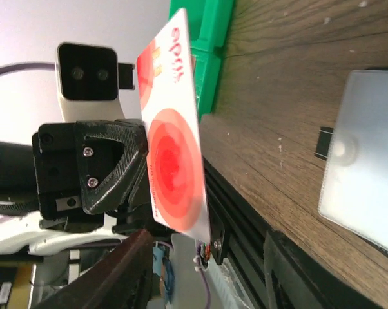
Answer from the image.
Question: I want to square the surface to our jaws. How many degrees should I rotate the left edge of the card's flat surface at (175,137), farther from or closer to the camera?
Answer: turn it 55 deg closer to the camera

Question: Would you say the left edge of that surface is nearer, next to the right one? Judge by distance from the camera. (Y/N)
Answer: N

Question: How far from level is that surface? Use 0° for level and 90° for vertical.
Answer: 19 deg

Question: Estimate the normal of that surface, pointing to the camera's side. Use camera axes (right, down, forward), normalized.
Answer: x=-0.85, y=0.12, z=-0.51

